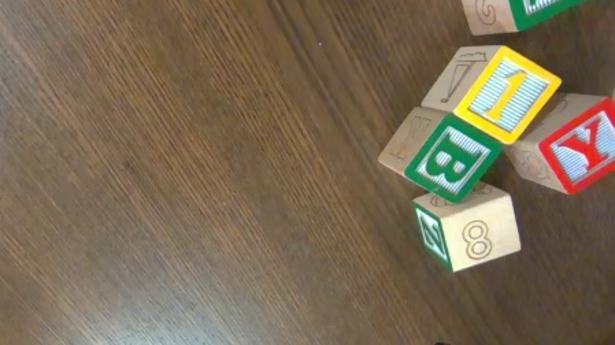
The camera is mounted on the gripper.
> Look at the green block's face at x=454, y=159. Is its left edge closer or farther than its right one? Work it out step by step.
Normal (right, down, forward): (0.19, 0.24, -0.95)
Result: closer
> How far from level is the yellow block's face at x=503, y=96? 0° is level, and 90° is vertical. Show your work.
Normal (right, down, forward): (0.21, 0.23, -0.95)
Up: (0.21, 0.24, -0.95)
Result: 1°
